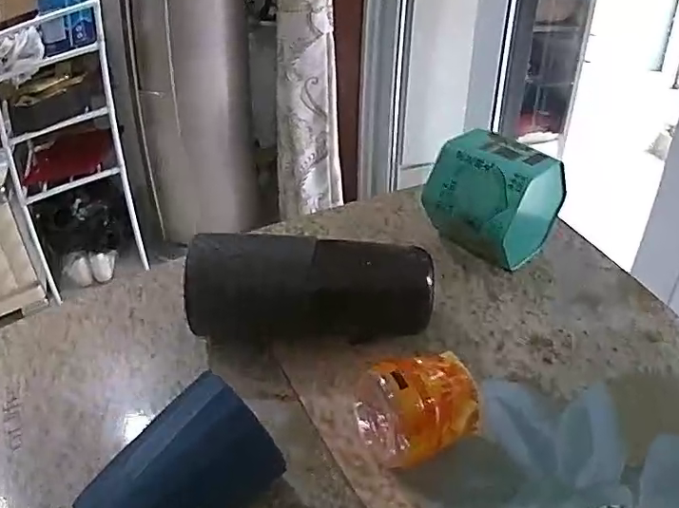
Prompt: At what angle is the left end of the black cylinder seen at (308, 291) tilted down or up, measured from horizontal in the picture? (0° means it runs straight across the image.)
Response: 0 degrees

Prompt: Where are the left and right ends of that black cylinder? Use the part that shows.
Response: (184, 291) and (433, 293)

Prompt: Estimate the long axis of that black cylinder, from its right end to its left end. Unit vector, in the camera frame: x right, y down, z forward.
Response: x=-1.00, y=-0.03, z=-0.04

